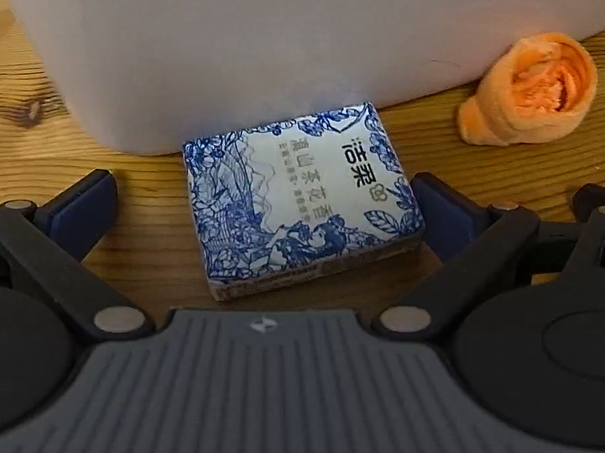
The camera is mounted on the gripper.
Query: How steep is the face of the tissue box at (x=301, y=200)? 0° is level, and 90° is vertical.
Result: 3 deg
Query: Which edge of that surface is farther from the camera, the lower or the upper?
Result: Upper
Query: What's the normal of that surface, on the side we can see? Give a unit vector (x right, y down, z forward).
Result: [0.05, -0.42, -0.91]
